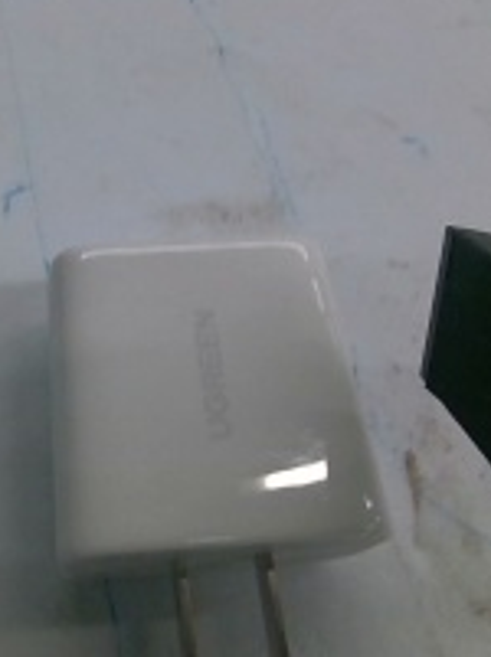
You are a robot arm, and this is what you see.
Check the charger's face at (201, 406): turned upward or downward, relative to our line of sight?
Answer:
up
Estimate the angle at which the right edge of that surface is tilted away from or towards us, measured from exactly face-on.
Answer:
away by 8°
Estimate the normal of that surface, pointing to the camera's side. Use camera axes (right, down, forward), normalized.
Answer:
x=0.18, y=-0.45, z=-0.87
